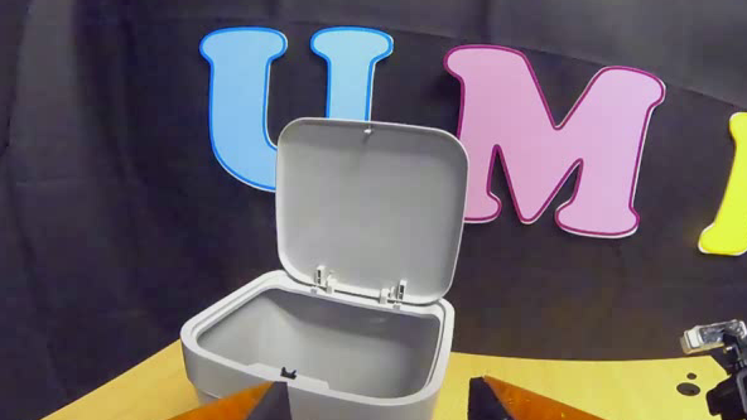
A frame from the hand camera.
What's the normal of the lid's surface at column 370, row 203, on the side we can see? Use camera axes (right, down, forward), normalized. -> [-0.23, 0.32, -0.92]
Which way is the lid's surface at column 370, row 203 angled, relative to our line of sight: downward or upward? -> Downward.
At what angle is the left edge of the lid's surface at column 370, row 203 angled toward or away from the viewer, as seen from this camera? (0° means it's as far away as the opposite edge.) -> Away from the viewer by 14°.
